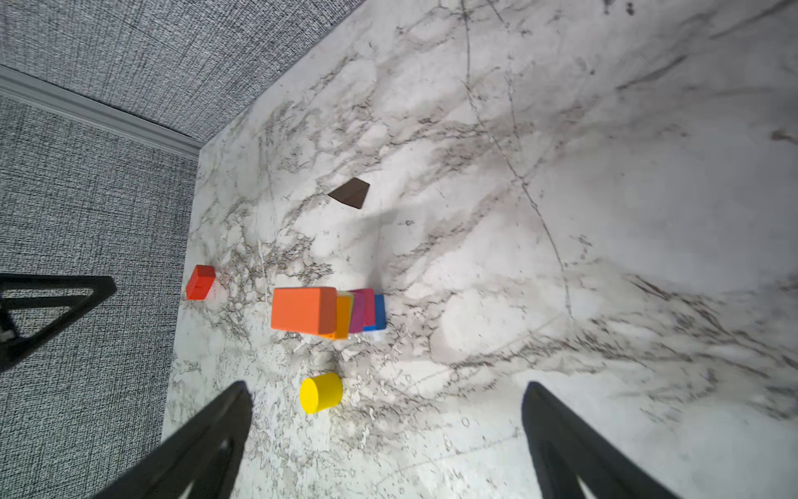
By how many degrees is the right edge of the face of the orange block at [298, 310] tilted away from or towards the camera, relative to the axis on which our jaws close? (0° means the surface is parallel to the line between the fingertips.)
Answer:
towards the camera by 40°
